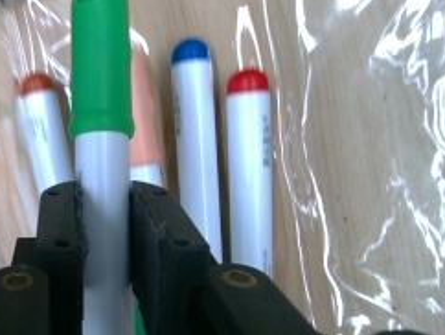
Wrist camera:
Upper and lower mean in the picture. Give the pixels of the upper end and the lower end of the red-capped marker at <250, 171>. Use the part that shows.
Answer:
<249, 67> and <250, 273>
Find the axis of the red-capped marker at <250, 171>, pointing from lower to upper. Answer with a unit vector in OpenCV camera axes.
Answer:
(-0.01, -1.00, 0.03)
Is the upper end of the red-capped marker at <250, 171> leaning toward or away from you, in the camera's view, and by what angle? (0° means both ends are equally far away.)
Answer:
1 degree away.
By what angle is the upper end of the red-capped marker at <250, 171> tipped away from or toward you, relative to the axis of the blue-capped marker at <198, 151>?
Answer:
0 degrees.
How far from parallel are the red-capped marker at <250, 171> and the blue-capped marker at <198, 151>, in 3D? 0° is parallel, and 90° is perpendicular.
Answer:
5 degrees.
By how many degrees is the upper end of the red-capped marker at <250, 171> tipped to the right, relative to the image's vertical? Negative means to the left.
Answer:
0
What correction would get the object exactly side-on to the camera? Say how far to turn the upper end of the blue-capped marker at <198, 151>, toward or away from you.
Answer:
Turn it 4 degrees toward me.
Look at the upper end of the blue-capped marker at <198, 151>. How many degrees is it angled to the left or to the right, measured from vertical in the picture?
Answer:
6 degrees left.
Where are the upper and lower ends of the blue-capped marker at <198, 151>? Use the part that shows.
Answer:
<187, 39> and <209, 260>
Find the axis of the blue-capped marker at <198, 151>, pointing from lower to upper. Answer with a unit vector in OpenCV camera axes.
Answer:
(-0.10, -0.99, 0.03)
